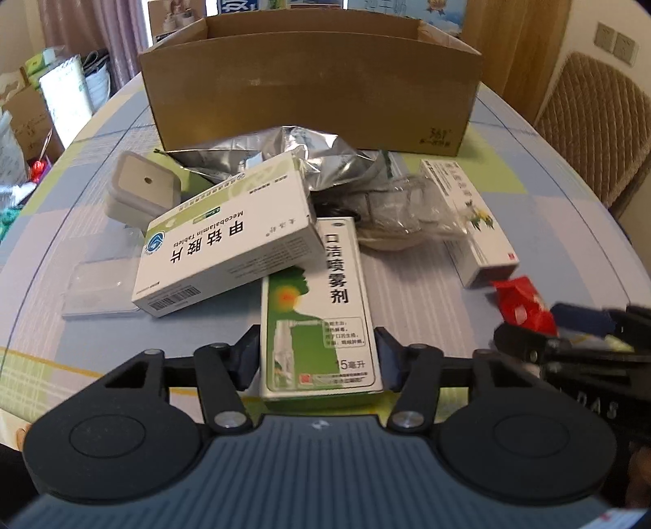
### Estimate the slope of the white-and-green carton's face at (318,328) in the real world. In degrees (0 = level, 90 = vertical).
2°

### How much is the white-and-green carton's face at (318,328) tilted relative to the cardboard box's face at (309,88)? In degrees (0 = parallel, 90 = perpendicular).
87°

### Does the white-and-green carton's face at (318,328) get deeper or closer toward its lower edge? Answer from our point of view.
closer

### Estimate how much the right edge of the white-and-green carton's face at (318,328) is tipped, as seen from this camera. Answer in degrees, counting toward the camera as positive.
0

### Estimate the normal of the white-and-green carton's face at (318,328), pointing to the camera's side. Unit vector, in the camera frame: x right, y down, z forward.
[0.01, -0.58, -0.81]

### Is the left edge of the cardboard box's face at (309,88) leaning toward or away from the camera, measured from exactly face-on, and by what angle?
0°

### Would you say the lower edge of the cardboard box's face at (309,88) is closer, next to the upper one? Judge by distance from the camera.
no

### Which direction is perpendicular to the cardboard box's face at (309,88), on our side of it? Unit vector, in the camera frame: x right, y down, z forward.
[0.03, 0.84, -0.55]

